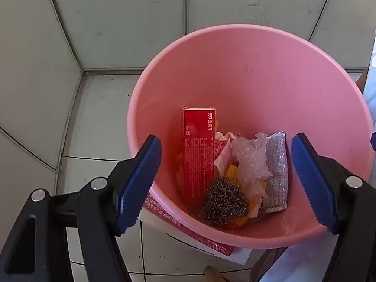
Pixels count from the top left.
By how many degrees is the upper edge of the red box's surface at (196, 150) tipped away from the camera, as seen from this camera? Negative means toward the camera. -17
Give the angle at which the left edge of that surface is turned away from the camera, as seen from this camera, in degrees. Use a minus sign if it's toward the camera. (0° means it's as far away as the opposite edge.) -14
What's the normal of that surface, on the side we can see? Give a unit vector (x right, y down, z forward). x=0.19, y=0.26, z=-0.95
